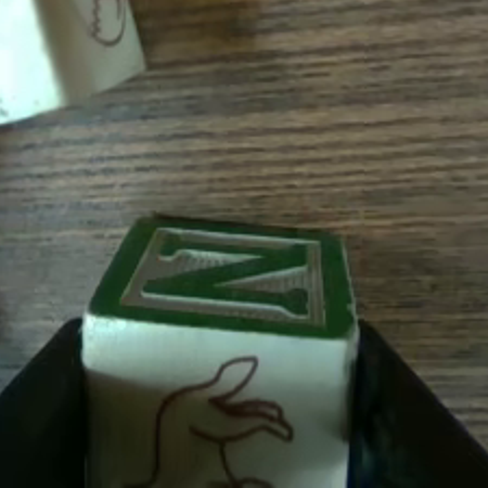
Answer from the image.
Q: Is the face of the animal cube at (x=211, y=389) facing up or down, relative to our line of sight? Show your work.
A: Normal (right, down, forward): [-0.05, 0.44, -0.90]
Result: Down
